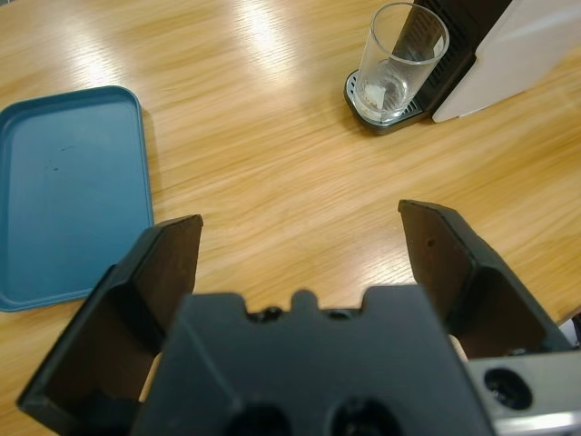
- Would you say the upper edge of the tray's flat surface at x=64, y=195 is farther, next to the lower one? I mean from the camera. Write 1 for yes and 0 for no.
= 1
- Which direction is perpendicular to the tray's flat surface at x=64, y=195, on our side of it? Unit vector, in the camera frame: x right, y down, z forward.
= x=0.04, y=-0.30, z=-0.95
